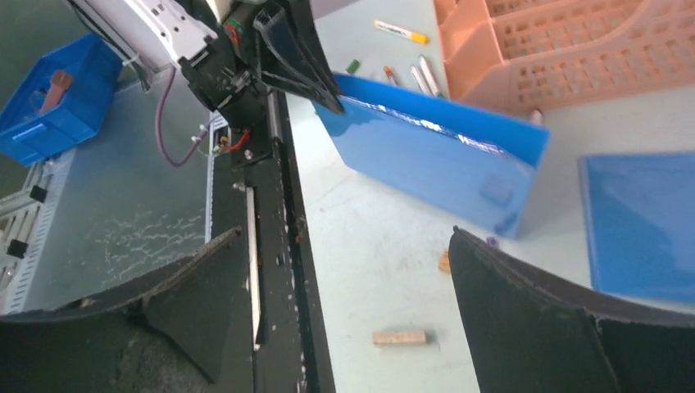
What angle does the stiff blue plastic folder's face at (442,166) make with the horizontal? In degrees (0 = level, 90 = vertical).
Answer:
87°
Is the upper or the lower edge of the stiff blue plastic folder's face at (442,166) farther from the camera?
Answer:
the lower edge
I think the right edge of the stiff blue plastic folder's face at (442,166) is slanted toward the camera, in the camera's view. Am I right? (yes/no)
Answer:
yes
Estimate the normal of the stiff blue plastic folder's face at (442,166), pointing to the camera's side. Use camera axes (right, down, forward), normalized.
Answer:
x=-0.51, y=0.82, z=-0.25
